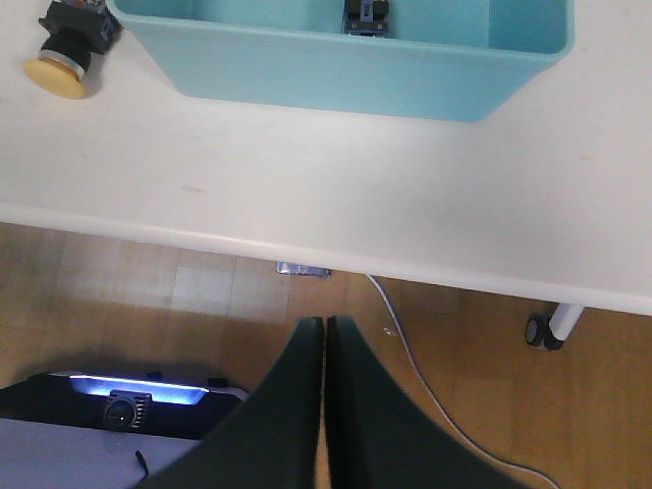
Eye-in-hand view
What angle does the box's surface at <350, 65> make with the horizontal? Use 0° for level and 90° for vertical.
86°.
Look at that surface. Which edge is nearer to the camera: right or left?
The right edge.
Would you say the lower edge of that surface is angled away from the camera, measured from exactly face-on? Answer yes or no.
Yes.
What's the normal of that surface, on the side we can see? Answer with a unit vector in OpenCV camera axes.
[-0.09, 0.99, -0.09]
